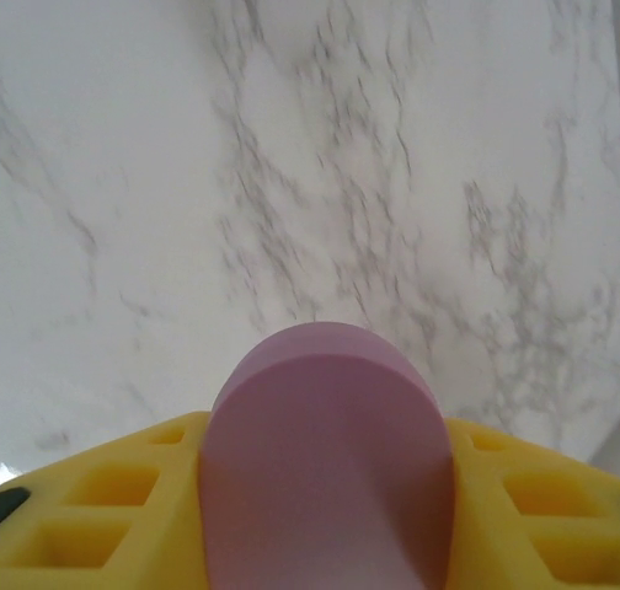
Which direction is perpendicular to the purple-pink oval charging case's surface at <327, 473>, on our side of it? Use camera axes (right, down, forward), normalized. [0.02, 0.11, -0.99]
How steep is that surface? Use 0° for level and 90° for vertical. 36°
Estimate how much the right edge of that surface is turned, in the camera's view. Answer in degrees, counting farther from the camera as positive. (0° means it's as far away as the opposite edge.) 4
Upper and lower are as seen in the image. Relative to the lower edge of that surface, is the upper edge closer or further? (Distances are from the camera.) closer
